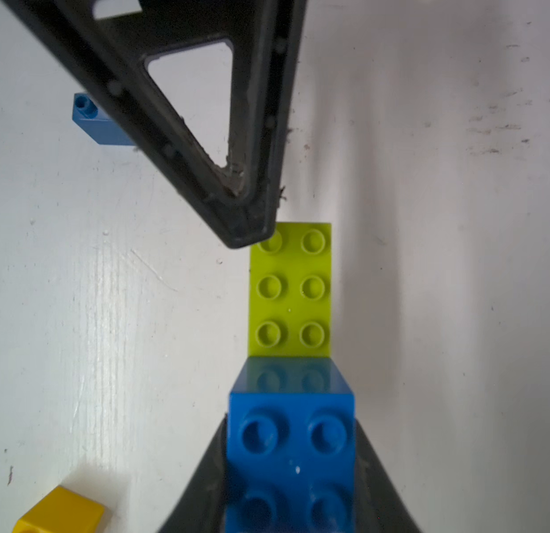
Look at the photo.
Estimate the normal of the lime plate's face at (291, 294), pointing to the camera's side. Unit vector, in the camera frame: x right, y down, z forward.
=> [-0.04, -0.10, -0.99]
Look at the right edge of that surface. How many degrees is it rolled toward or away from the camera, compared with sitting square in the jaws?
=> 0 degrees
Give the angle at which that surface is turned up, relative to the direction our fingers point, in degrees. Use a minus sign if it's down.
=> 32
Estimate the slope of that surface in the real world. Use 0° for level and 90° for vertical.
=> 5 degrees
